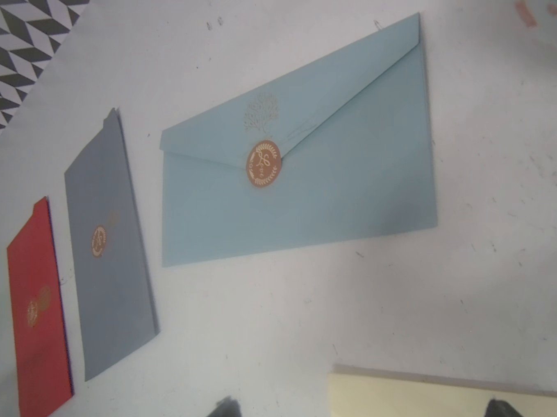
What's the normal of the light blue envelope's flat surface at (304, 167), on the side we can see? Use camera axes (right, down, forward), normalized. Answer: (-0.62, -0.20, -0.76)
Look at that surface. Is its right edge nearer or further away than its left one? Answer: nearer
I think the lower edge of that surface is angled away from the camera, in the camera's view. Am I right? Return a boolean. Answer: false
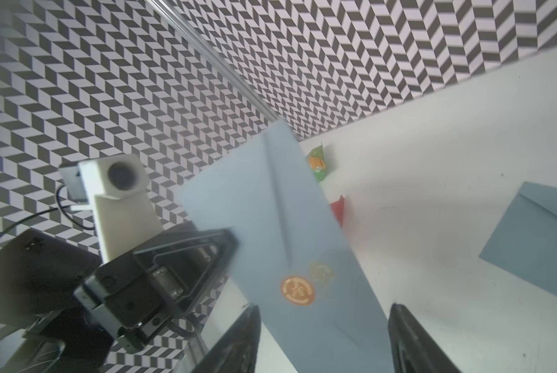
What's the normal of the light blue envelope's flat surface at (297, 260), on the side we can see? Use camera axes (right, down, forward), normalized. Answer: (-0.39, 0.29, -0.88)
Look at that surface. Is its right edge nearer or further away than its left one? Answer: nearer
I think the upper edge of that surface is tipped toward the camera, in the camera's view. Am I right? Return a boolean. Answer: true
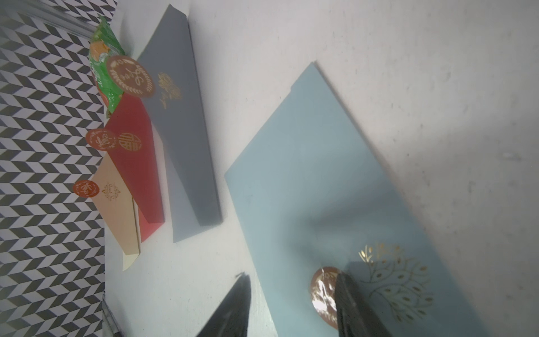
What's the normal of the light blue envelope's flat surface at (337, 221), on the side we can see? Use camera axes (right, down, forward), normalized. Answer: (-0.68, -0.04, -0.73)
